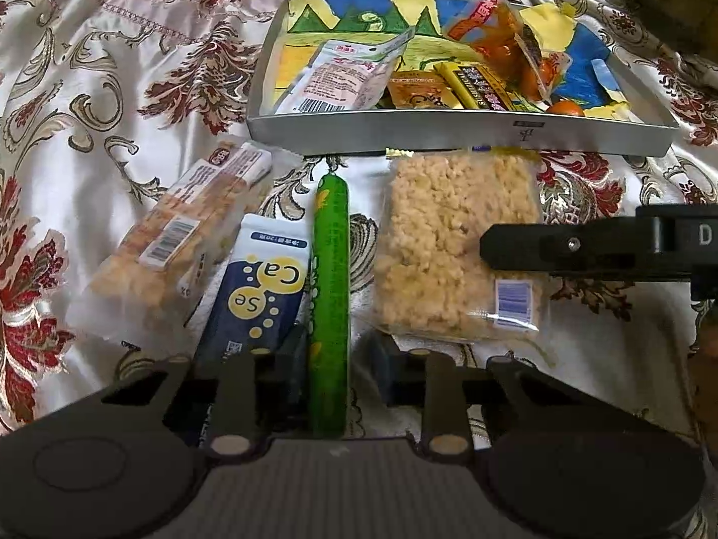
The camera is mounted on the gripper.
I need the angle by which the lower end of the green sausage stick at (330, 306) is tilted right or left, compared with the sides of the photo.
left by 1°
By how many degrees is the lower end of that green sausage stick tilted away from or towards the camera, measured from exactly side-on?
towards the camera by 27°
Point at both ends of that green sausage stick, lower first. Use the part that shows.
(327, 437) and (334, 174)
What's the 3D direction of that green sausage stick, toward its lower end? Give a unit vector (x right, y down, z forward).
(0.01, 0.87, -0.49)
